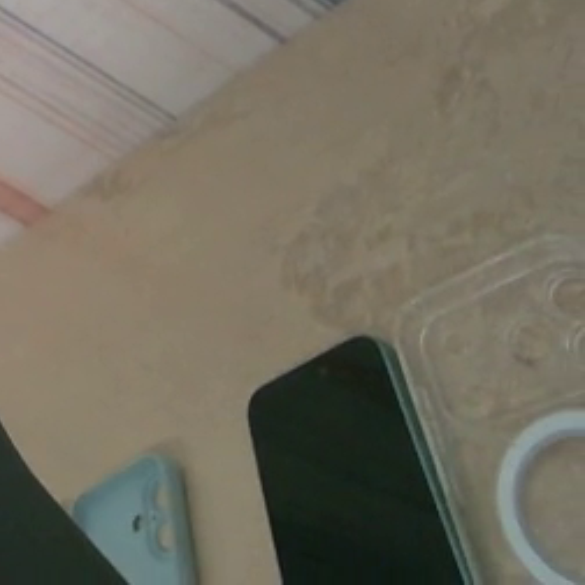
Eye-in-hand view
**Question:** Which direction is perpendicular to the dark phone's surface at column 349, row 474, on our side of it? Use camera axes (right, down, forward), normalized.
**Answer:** x=-0.67, y=-0.36, z=-0.65

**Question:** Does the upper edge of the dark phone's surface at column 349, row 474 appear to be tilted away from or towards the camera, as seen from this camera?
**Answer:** Away from the camera

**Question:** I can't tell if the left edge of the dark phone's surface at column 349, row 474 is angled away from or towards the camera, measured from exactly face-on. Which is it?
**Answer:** Away from the camera

